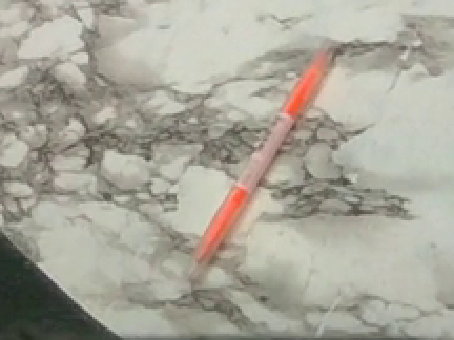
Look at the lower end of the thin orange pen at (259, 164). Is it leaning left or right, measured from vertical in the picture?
Left
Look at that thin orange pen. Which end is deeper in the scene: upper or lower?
The upper end
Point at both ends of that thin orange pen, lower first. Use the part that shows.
(190, 276) and (330, 49)
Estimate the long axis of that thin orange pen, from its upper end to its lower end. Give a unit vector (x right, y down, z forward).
x=-0.49, y=0.80, z=-0.33
